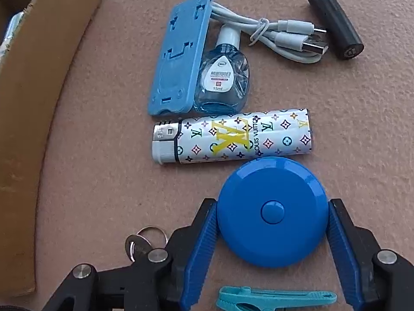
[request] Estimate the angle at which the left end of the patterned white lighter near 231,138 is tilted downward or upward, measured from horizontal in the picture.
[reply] 5 degrees down.
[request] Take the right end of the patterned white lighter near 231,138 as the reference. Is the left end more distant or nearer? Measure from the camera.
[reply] More distant.
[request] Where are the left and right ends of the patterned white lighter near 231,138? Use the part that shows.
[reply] 151,146 and 312,131
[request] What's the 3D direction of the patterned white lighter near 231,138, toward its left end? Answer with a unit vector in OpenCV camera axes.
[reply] [-0.97, 0.08, 0.24]
